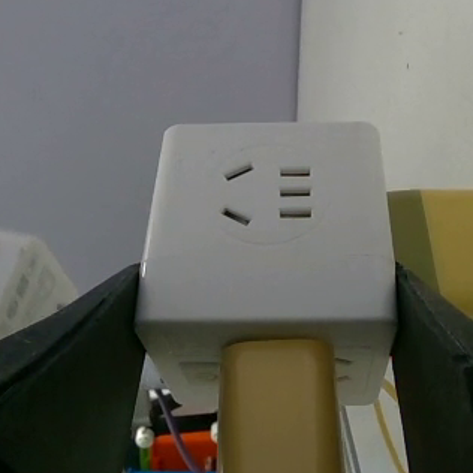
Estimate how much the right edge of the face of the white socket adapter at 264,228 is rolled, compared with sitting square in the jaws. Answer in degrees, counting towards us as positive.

-1

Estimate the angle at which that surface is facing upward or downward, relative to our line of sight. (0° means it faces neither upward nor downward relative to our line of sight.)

34 deg upward

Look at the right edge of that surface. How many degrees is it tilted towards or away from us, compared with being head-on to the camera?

1 deg towards us

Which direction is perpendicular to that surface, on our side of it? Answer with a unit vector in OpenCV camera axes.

x=-0.06, y=-0.54, z=-0.84

